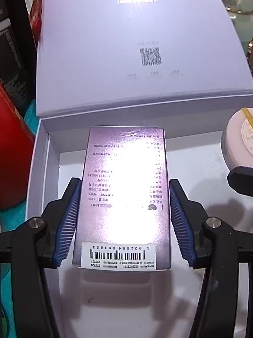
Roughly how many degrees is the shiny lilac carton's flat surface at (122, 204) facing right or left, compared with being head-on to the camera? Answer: 0 deg
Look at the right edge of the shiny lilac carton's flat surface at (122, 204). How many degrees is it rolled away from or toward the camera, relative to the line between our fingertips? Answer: 1 deg toward the camera
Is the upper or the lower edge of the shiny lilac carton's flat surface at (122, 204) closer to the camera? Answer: the lower edge
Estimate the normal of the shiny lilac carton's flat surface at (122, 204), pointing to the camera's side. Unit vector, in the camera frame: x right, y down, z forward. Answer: (0.02, -0.44, -0.90)
